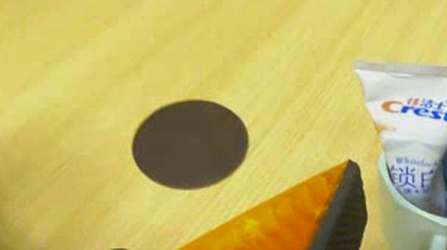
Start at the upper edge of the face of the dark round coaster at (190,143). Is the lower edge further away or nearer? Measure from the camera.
nearer
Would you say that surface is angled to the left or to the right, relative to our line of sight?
to the left
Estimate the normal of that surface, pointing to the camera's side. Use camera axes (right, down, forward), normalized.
[-0.24, -0.60, -0.77]
